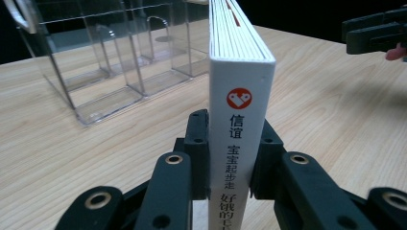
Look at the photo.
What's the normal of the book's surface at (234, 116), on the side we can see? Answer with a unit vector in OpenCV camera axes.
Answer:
[-0.04, 0.57, -0.82]
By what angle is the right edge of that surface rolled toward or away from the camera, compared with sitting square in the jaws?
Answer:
2 degrees toward the camera
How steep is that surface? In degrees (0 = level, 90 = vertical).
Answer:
88 degrees
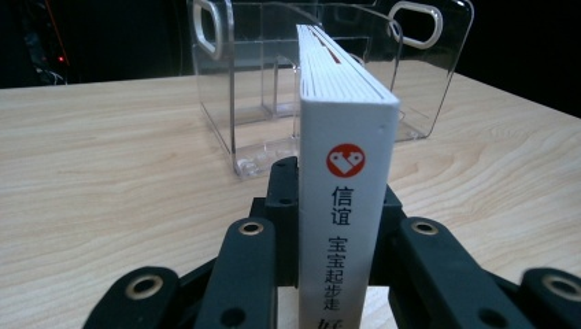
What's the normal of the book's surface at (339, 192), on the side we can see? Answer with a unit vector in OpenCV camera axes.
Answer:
[-0.07, 0.44, -0.90]
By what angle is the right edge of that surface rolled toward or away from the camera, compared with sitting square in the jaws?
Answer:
4 degrees toward the camera
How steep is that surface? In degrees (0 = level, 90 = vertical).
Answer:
82 degrees
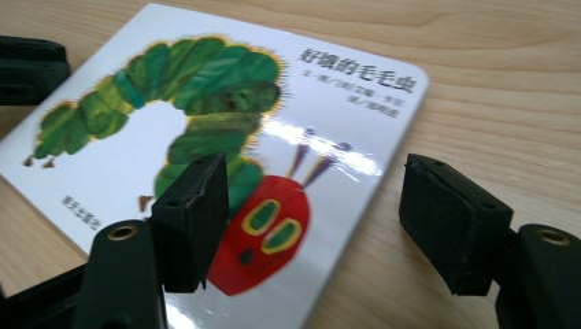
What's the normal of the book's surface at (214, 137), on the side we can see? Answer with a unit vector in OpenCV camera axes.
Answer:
[-0.21, -0.44, -0.87]
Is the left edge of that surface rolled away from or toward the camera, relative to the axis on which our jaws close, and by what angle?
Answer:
13 degrees away from the camera
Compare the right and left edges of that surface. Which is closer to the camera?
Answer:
the right edge
